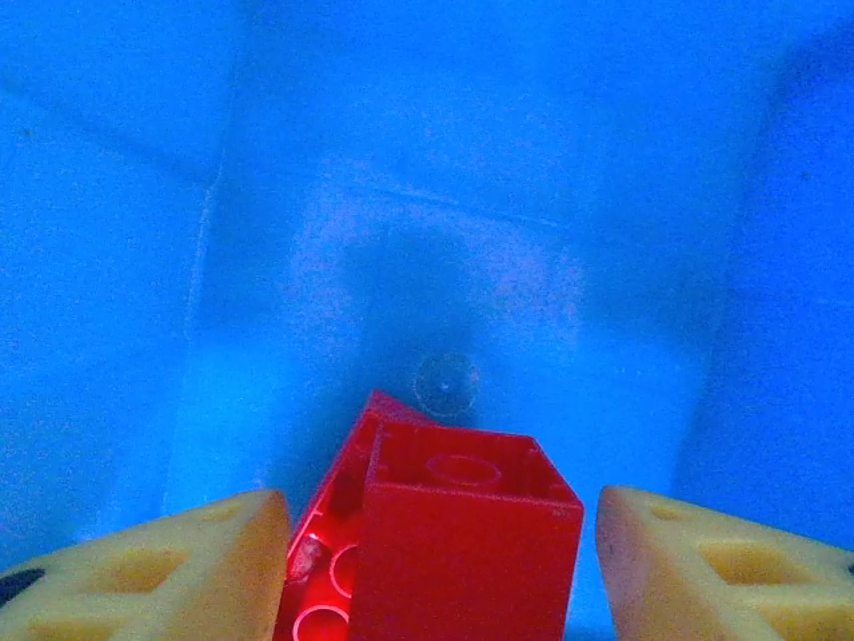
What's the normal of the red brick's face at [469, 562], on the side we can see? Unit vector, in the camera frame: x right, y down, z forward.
x=0.02, y=0.04, z=-1.00
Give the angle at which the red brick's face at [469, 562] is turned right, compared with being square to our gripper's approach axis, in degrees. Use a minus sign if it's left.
3
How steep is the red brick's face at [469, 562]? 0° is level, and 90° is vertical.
3°
